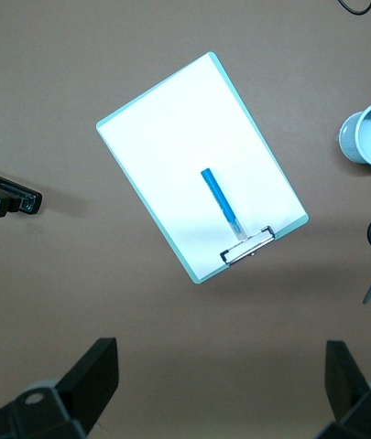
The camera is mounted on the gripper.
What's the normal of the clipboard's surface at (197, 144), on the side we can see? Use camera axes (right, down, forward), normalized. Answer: x=-0.19, y=0.14, z=-0.97
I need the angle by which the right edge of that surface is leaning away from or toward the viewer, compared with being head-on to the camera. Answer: 9 deg toward the viewer
